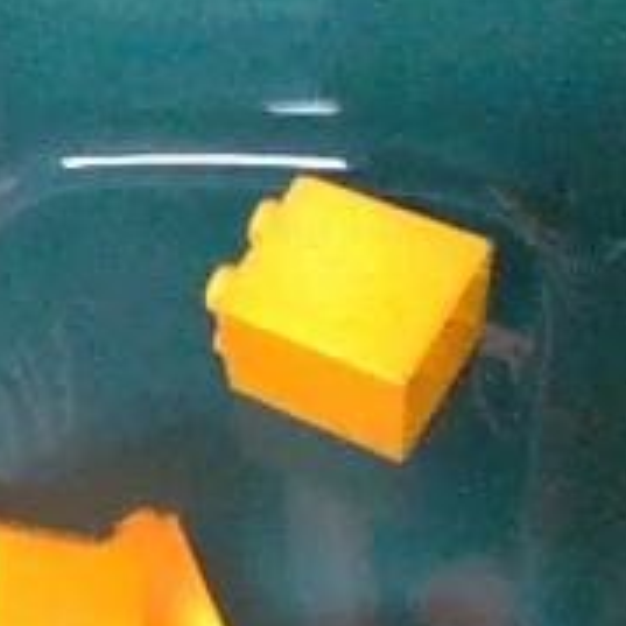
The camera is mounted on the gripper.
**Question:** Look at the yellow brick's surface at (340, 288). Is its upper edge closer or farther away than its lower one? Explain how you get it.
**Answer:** Normal (right, down, forward): (-0.06, -0.50, -0.87)
Result: Farther away

